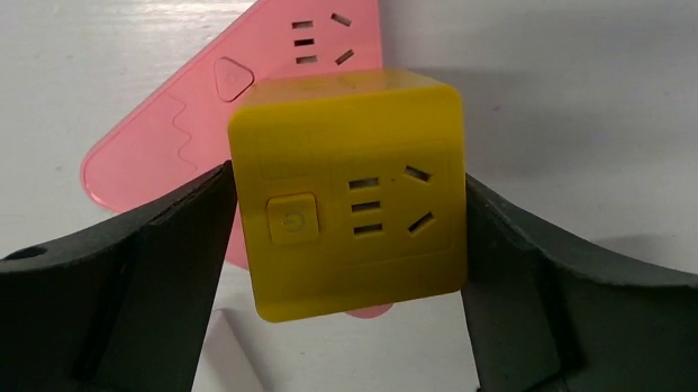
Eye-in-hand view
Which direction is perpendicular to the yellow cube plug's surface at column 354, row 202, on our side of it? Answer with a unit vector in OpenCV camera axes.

[0.08, 0.35, -0.93]

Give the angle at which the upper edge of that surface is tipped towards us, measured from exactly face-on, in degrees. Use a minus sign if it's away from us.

21

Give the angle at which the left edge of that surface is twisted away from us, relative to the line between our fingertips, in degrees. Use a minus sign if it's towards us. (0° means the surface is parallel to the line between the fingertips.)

-6

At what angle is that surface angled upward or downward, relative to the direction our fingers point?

up by 39 degrees

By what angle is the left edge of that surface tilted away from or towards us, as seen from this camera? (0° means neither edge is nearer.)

towards by 6 degrees

